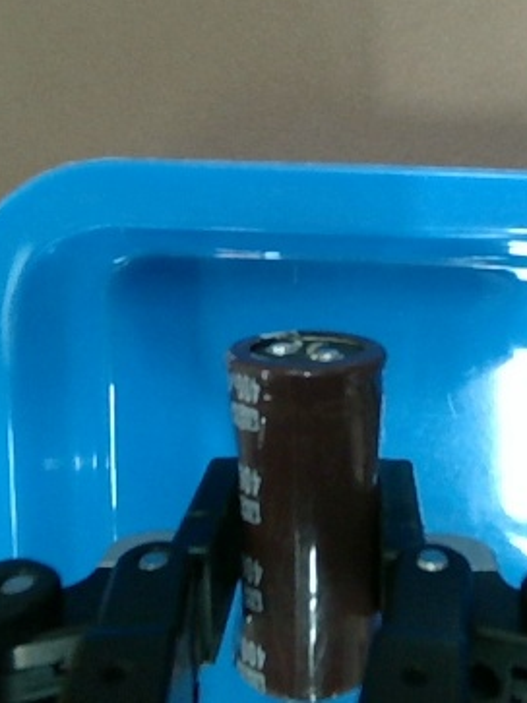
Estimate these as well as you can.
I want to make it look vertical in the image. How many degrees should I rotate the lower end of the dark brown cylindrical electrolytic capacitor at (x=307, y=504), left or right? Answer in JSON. {"turn": "none", "degrees": 0}
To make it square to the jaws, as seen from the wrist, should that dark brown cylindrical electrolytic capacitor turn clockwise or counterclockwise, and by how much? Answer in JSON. {"turn": "counterclockwise", "degrees": 2}
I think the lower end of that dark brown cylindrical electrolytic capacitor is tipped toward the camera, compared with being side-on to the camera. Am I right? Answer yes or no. No
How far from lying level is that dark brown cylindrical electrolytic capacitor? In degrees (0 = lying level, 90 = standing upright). 1 deg
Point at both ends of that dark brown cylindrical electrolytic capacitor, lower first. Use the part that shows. (x=307, y=702) and (x=306, y=332)
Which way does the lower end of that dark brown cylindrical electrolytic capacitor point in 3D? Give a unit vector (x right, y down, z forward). (0.02, 0.97, 0.25)
